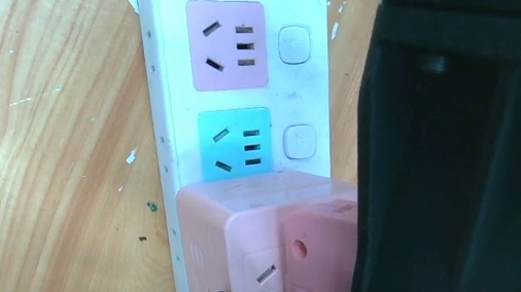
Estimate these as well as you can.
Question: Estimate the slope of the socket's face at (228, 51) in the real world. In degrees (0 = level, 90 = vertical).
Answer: 2 deg

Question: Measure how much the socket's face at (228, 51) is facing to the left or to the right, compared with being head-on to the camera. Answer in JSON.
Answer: {"direction": "right", "degrees": 21}

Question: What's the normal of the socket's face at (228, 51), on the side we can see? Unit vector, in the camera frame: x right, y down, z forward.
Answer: x=0.42, y=0.02, z=-0.91

